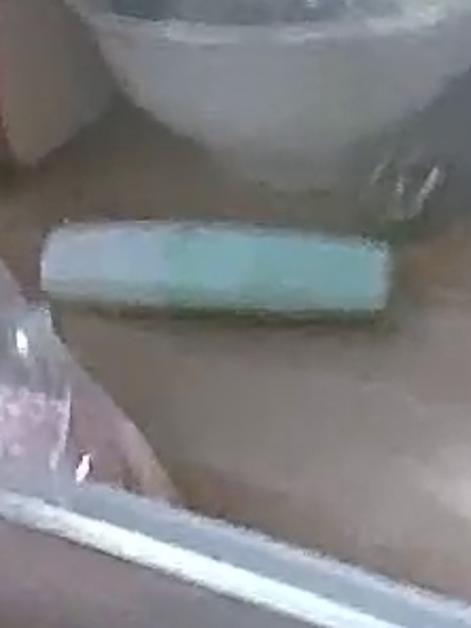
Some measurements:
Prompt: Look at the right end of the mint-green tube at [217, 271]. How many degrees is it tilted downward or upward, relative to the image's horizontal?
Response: down by 3 degrees

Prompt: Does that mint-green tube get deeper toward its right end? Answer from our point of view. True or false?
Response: false

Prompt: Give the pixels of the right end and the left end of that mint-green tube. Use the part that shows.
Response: [395, 283] and [39, 265]

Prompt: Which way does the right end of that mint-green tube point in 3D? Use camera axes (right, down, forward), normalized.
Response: [0.98, 0.05, -0.21]

